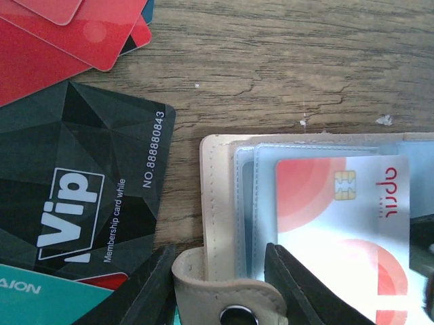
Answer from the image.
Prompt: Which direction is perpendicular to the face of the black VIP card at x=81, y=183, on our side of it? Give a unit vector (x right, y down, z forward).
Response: [0.32, 0.04, -0.95]

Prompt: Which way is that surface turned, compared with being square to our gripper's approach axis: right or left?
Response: right

